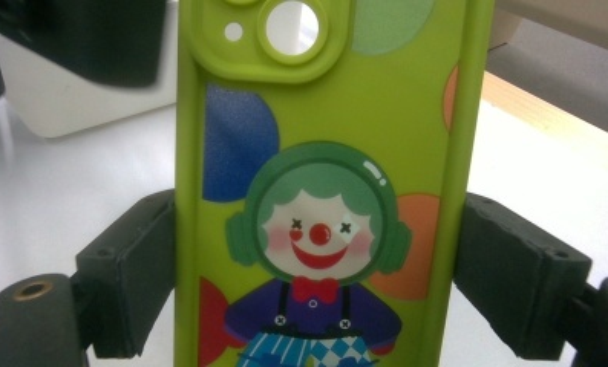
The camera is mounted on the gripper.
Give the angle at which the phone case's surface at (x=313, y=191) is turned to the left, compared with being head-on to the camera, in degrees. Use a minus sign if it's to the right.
-5
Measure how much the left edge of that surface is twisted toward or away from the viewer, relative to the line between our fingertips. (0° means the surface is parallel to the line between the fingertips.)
0 degrees
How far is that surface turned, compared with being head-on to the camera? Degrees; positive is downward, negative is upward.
10
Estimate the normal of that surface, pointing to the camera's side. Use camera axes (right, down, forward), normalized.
x=0.06, y=0.15, z=-0.99
